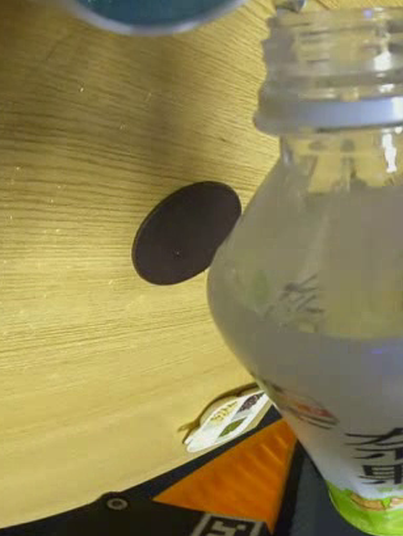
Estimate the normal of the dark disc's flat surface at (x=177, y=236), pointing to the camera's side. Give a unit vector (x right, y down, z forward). [0.50, 0.62, -0.61]
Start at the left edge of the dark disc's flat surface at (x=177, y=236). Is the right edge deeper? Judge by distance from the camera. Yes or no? Yes.
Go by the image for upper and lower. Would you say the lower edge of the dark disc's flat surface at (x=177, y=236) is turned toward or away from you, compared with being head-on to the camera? Away.
